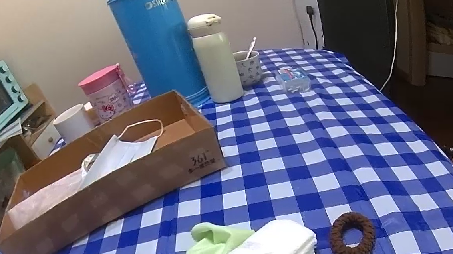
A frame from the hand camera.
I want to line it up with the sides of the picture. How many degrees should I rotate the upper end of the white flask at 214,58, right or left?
Turn it right by 21 degrees

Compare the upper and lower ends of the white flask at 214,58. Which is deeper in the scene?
The lower end

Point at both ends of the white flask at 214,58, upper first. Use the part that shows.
197,15 and 229,101

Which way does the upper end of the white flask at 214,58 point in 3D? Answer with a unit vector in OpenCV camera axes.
(-0.28, -0.85, -0.43)

